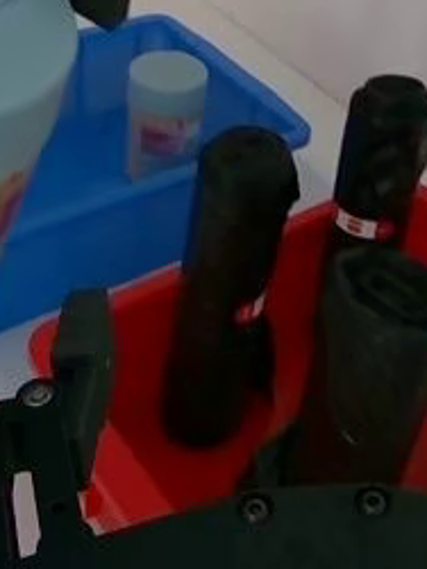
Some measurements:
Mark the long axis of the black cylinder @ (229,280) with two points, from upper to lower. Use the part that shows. (251,127) and (206,448)
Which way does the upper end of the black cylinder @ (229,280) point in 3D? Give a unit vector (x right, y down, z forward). (0.09, -0.72, -0.69)
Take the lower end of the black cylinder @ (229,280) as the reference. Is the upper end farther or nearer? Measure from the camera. nearer
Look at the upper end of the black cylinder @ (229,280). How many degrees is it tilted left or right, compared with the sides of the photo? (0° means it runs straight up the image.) right by 8 deg
